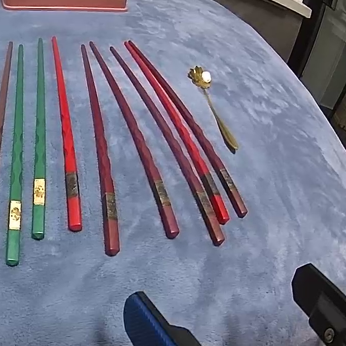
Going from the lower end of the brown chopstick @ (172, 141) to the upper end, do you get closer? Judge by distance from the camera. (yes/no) no
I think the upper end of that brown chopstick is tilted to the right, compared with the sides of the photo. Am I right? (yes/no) no
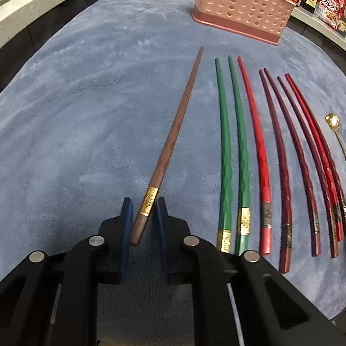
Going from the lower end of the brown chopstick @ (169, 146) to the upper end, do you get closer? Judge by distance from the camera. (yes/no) no
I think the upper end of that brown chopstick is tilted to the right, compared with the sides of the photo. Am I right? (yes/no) yes
